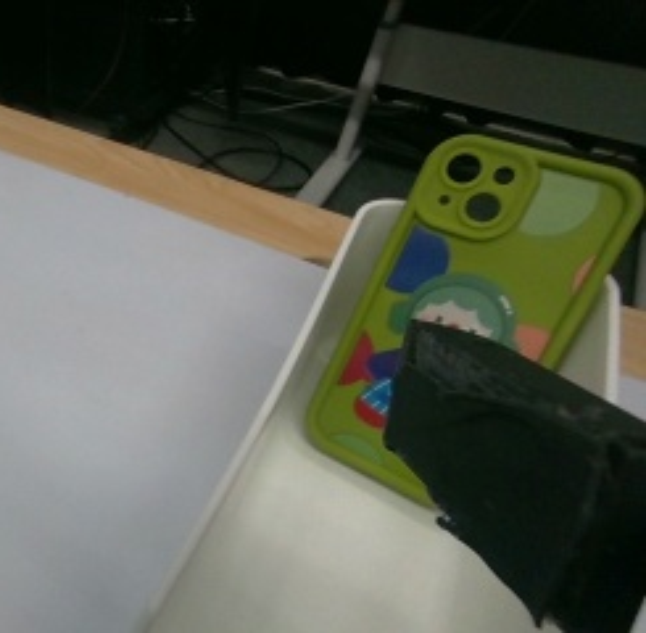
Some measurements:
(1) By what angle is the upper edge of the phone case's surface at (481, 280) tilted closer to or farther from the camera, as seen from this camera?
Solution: 3 degrees farther from the camera.
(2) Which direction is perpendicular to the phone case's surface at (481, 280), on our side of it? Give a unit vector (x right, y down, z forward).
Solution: [-0.11, 0.01, -0.99]
